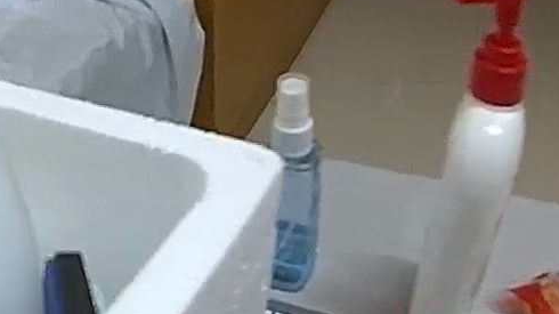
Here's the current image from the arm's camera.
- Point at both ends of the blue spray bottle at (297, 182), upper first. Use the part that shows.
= (292, 73) and (296, 291)
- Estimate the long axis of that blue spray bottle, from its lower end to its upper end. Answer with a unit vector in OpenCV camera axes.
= (-0.04, -0.86, -0.51)
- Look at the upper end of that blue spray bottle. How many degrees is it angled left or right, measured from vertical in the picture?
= Left by 1°.
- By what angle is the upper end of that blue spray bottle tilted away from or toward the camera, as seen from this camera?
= Toward the camera by 34°.
